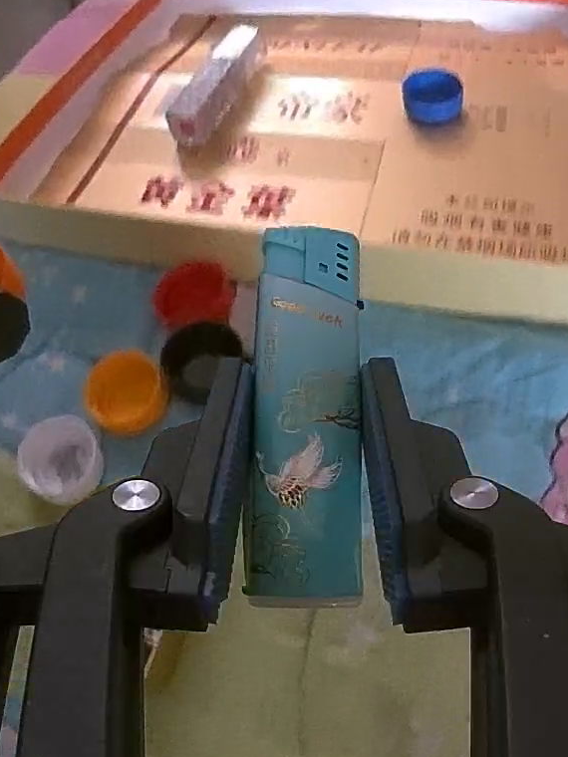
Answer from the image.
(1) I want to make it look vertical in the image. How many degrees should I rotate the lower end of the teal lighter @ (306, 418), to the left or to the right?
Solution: Turn it to the right by 1 degree.
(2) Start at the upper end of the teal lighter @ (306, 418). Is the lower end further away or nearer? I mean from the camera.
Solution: Nearer.
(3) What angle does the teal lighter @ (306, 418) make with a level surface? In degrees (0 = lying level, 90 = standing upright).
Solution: 11 degrees.
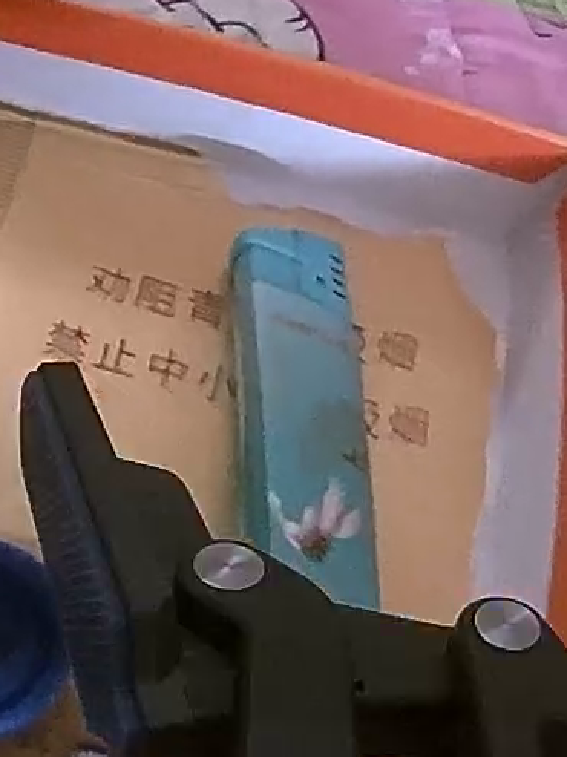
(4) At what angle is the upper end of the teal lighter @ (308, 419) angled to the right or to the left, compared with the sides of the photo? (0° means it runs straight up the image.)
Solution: To the left by 7 degrees.
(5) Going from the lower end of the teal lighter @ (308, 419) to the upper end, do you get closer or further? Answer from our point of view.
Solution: Further.
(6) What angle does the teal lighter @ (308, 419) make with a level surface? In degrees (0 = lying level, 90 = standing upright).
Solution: 3 degrees.
